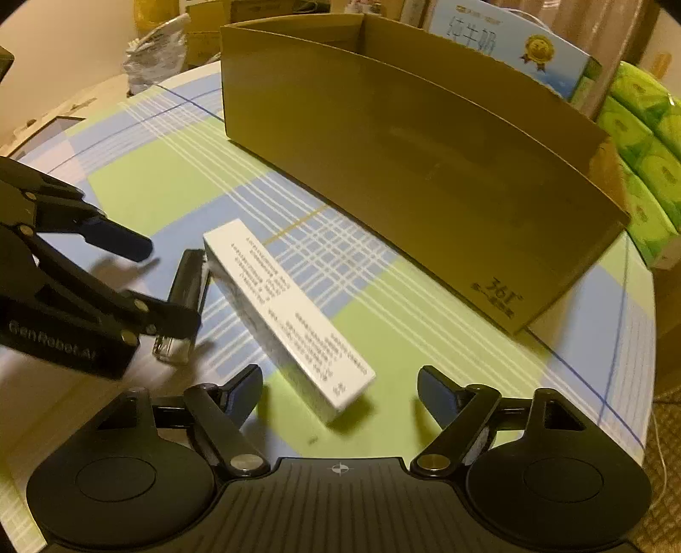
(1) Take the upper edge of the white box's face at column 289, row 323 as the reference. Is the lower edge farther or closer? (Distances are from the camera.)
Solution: closer
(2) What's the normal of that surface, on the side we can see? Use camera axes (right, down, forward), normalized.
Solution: x=0.13, y=-0.59, z=-0.80
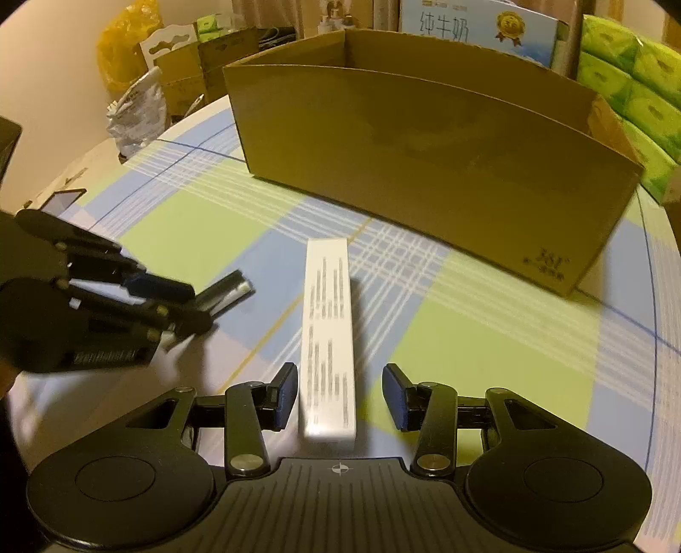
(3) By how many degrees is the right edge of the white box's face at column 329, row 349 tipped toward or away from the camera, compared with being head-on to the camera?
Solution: 5 degrees toward
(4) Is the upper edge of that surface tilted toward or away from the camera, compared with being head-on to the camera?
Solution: away
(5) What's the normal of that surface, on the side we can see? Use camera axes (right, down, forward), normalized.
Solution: x=-0.05, y=-0.68, z=-0.73
